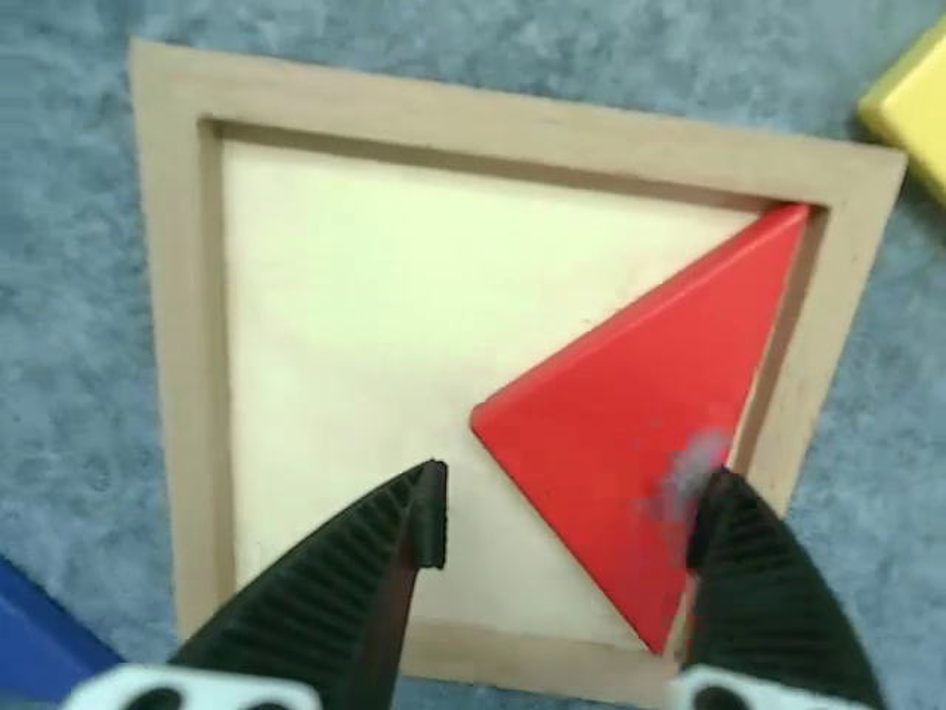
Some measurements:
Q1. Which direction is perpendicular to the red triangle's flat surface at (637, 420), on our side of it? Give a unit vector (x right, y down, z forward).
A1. (-0.03, 0.36, -0.93)

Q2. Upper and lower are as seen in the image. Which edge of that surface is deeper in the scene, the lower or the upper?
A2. Lower

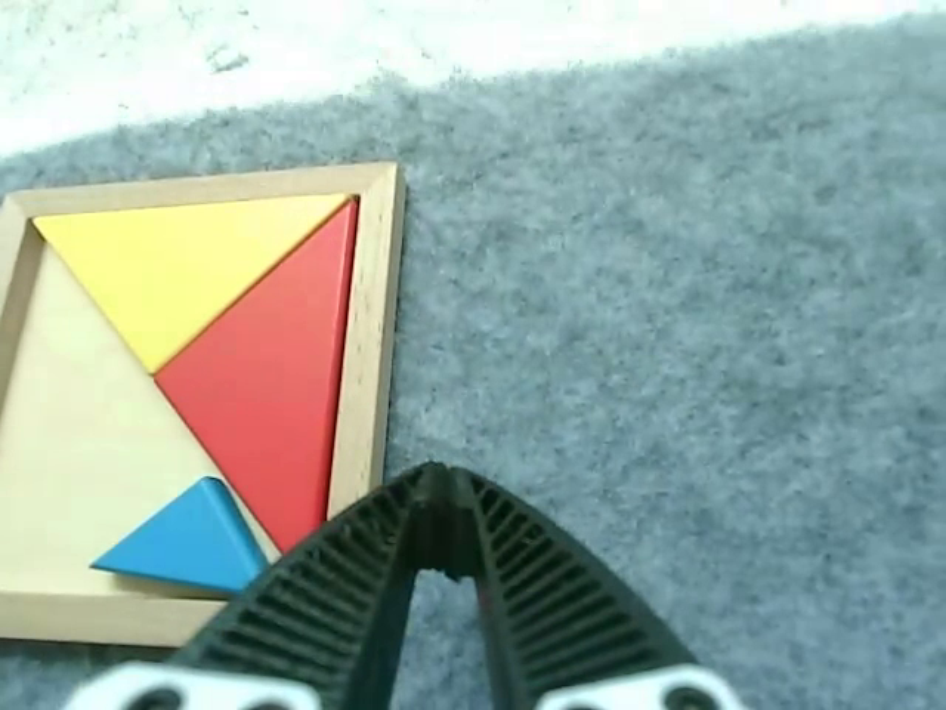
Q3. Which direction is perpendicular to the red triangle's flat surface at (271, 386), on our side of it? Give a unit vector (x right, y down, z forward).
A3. (-0.20, -0.30, -0.93)

